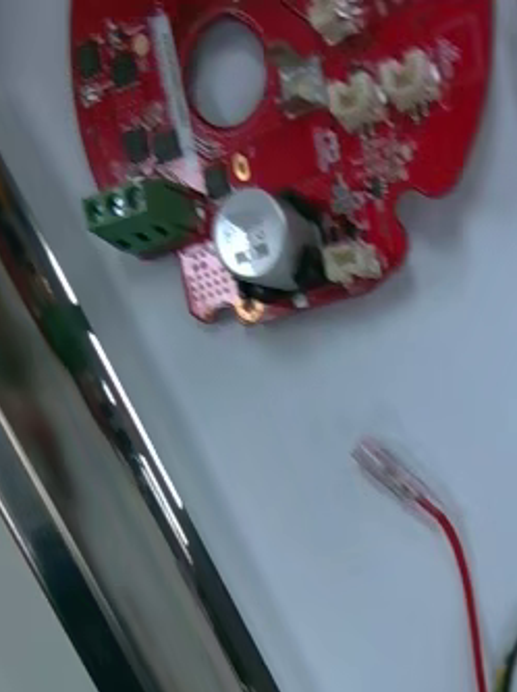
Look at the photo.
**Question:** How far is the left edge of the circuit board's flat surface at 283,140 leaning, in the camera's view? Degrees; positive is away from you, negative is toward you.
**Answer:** 31

